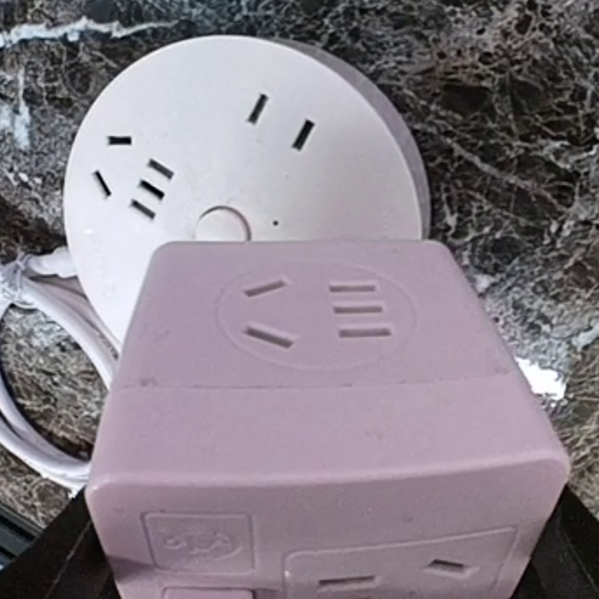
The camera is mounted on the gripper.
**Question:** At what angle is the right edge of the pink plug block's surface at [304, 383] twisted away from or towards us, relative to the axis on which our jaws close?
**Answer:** away by 3 deg

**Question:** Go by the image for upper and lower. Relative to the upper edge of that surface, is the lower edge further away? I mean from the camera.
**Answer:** no

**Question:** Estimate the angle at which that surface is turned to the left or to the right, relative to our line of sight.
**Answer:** right by 2 deg

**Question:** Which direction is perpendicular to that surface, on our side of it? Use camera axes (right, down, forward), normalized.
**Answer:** (0.03, -0.82, -0.58)

